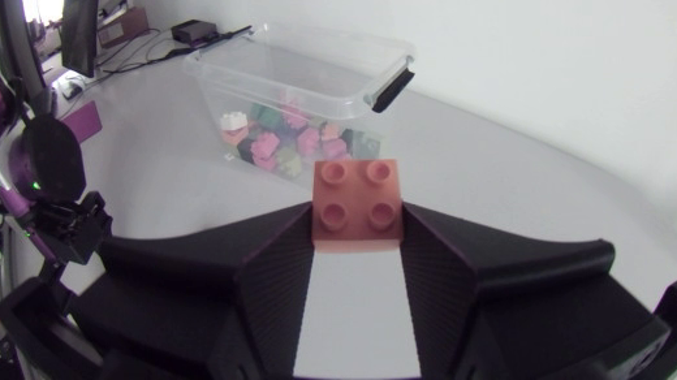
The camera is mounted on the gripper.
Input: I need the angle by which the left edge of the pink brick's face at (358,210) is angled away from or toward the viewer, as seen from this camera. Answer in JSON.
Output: {"direction": "away", "degrees": 1}
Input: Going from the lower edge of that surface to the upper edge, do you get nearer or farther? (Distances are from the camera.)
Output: farther
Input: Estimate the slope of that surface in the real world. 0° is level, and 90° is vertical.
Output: 26°
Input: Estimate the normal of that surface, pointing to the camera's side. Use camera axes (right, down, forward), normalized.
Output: x=-0.08, y=-0.28, z=-0.96
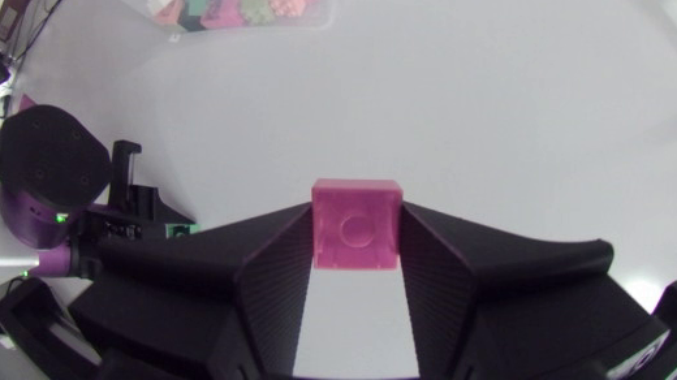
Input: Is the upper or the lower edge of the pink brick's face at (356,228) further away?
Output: lower
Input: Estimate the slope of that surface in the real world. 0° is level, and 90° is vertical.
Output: 14°
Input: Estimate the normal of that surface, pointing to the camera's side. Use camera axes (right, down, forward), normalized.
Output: x=-0.10, y=0.19, z=-0.98
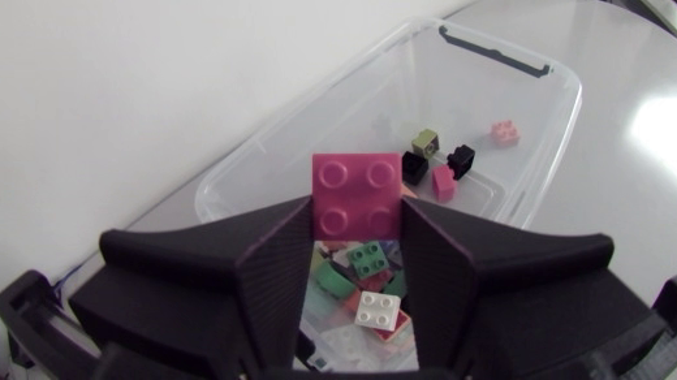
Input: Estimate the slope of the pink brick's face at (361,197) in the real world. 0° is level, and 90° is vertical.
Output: 36°
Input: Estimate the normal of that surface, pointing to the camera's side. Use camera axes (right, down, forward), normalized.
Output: x=-0.05, y=0.08, z=-1.00
